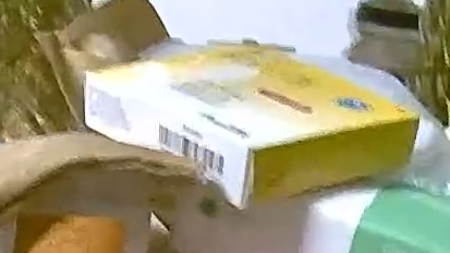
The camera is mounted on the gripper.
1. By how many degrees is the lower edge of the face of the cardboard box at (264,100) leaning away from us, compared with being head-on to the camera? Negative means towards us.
-69
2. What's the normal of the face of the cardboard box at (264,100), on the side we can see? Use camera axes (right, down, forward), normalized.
(0.07, -0.92, -0.39)
